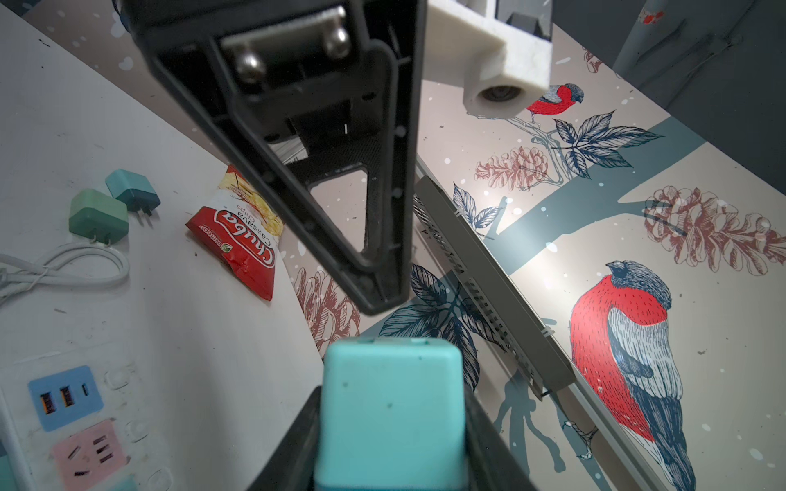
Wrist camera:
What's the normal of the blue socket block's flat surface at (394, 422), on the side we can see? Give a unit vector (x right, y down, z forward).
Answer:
x=0.05, y=-0.25, z=-0.97
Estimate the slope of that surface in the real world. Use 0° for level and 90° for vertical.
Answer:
77 degrees.
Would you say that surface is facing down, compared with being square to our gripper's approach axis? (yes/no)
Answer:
No.
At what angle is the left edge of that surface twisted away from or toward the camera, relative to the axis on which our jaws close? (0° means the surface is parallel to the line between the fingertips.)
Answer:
2 degrees toward the camera.
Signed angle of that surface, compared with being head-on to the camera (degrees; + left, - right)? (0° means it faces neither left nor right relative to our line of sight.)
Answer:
-3
